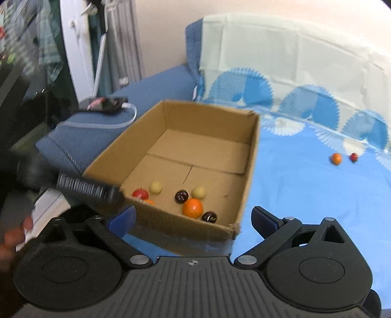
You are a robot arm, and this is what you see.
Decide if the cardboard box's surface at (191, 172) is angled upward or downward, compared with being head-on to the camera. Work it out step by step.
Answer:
Normal (right, down, forward): x=-0.04, y=-0.76, z=-0.65
Result: Upward
